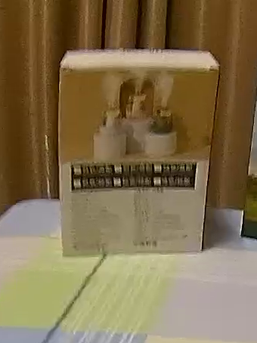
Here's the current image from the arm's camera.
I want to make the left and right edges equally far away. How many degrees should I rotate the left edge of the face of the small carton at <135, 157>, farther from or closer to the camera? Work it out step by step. Normal (right, down, forward): [0.00, 0.26, -0.96]
Result: Turn it 1° farther from the camera.
